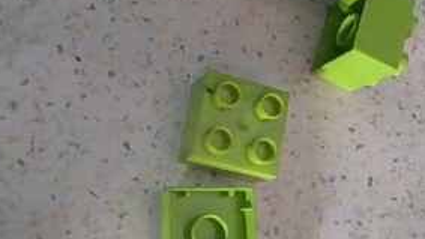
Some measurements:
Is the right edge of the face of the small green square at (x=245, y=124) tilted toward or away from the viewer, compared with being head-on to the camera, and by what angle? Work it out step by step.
Normal (right, down, forward): (0.27, -0.15, -0.95)
Result: away from the viewer by 19 degrees
